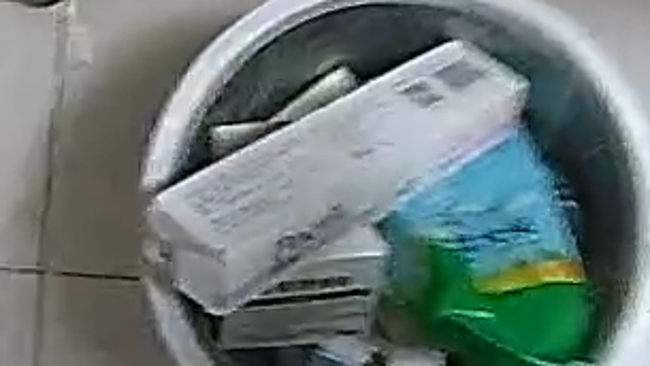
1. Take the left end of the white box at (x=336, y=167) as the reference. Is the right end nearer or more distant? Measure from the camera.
more distant
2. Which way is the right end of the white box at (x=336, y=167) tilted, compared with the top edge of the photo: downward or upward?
upward
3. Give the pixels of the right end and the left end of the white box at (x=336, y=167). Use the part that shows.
(x=512, y=62) and (x=159, y=272)
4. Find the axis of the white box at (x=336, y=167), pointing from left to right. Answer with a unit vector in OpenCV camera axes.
x=0.69, y=-0.41, z=0.60
